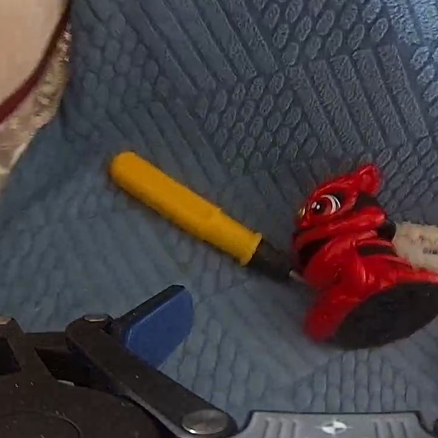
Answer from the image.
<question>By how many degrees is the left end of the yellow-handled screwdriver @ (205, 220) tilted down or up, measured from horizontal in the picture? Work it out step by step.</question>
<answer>Ends: left (112, 159); right (300, 279)
Result: Up by 33 deg.</answer>
